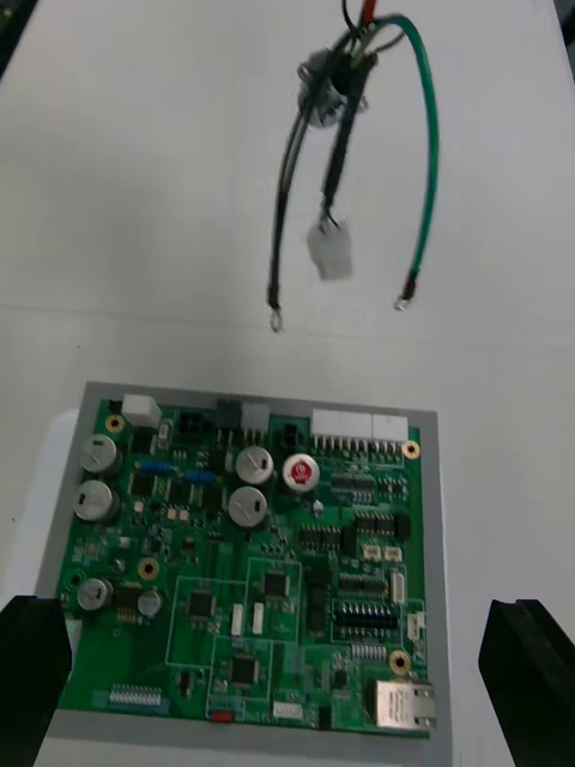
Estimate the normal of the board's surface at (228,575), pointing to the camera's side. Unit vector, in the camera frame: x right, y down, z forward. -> x=0.04, y=-0.36, z=-0.93
